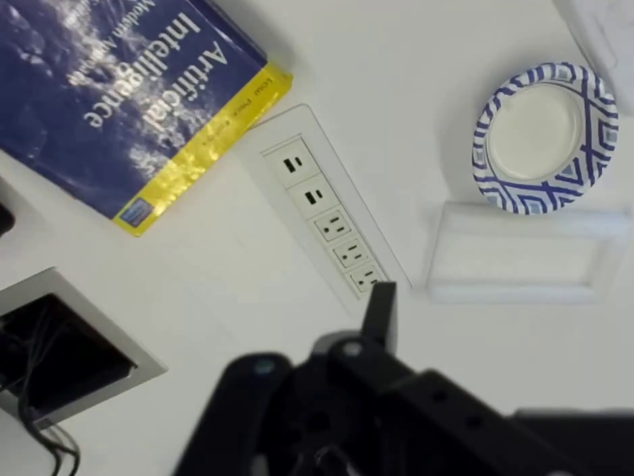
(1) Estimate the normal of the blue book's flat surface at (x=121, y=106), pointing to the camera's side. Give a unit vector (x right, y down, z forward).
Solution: x=0.04, y=0.49, z=-0.87
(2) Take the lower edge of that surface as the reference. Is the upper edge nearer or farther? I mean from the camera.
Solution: nearer
